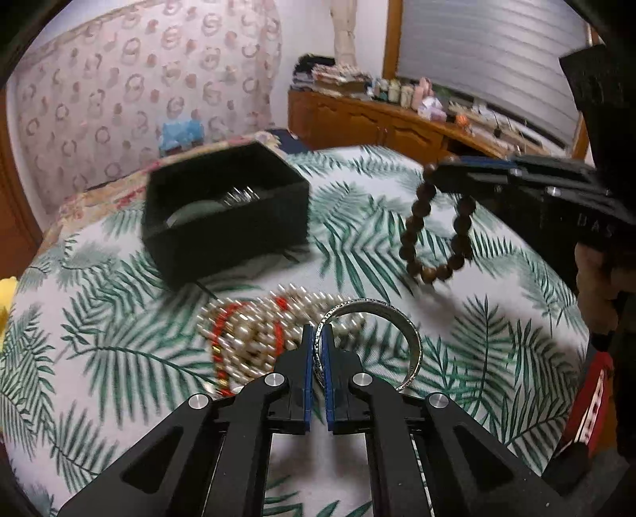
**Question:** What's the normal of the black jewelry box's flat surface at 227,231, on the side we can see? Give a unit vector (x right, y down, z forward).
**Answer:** (0.50, 0.65, -0.58)

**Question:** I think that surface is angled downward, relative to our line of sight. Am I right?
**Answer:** yes

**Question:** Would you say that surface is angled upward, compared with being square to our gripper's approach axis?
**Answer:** no

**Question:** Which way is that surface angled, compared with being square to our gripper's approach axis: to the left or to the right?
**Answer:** to the right

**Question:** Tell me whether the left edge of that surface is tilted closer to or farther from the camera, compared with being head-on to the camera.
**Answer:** closer to the camera

